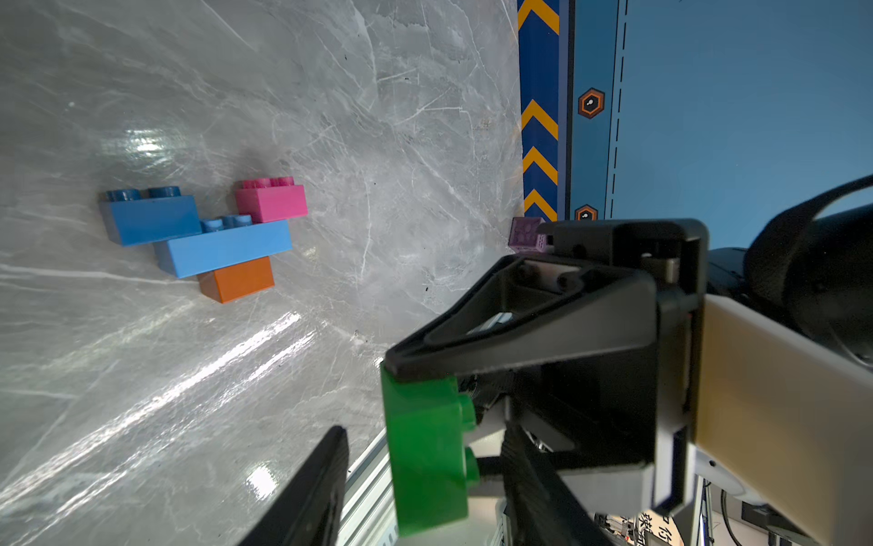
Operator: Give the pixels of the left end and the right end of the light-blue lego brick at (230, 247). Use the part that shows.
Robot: (158, 265) and (290, 232)
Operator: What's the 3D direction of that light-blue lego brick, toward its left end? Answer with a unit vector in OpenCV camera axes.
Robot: (-0.57, 0.30, -0.76)
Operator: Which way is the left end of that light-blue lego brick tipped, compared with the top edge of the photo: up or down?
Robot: Down.
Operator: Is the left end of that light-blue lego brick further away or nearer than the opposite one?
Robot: Nearer.
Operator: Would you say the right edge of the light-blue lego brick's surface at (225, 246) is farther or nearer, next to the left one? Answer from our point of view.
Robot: Farther.
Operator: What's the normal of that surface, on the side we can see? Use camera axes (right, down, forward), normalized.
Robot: (0.82, 0.13, -0.56)
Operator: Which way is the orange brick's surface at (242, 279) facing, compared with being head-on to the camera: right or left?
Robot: Right.
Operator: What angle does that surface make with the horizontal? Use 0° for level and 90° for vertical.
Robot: 0 degrees.
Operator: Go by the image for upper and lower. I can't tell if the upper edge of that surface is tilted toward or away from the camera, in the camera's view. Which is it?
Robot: Toward the camera.
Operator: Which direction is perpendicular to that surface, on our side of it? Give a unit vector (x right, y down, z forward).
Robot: (0.82, 0.13, -0.57)
